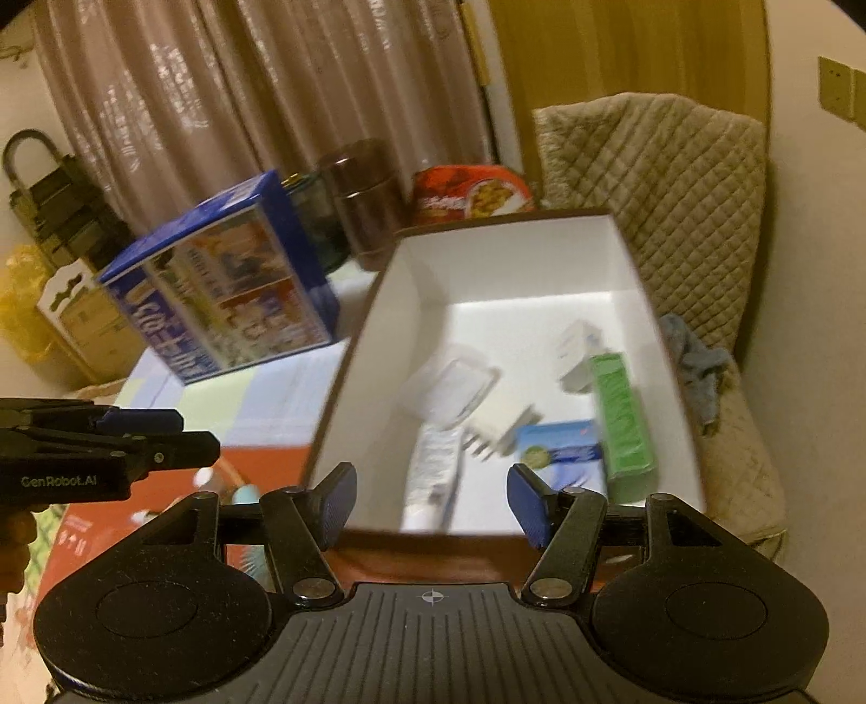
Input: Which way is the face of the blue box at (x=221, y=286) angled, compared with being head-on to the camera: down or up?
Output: down
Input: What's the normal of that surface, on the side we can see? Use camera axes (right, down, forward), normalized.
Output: x=0.08, y=0.69, z=-0.72
